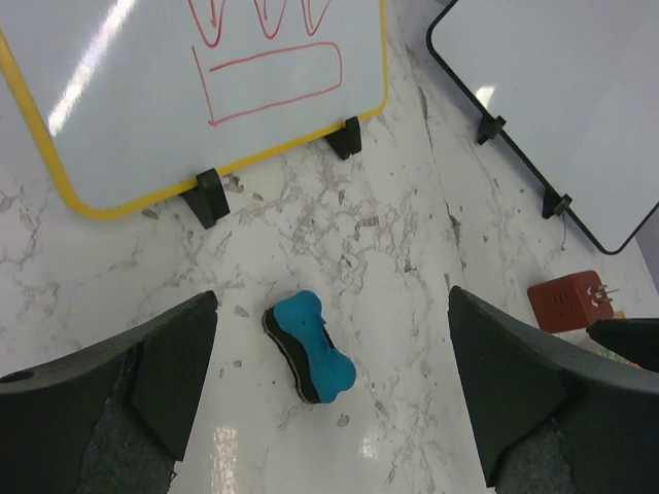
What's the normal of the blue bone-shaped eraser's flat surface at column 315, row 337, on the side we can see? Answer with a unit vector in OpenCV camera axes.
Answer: [0.50, -0.38, -0.78]
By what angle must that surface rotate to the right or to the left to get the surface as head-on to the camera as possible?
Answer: Turn it left by 29°.
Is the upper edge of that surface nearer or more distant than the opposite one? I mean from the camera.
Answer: More distant.
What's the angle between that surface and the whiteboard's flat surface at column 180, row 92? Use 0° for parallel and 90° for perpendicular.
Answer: 39°.
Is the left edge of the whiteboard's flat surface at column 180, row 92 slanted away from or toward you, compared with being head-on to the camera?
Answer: Toward.
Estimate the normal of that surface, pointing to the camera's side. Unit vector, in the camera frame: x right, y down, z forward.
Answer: [0.76, 0.21, -0.61]
